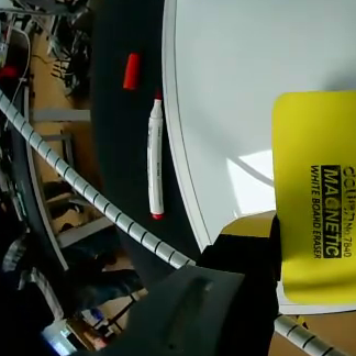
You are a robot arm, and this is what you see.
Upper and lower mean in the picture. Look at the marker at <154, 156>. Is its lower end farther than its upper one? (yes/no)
yes

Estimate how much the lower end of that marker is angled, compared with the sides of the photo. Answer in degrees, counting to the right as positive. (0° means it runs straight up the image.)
0

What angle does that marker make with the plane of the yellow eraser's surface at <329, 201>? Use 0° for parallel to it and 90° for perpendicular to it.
5°

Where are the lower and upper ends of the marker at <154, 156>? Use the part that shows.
<158, 219> and <158, 93>

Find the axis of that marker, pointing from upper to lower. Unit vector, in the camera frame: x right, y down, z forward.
[-0.02, 0.95, 0.31]

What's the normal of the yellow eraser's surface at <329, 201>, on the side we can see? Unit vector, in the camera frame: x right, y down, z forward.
[-0.60, 0.15, -0.79]

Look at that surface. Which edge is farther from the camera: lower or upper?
lower

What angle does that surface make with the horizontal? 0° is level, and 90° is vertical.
6°

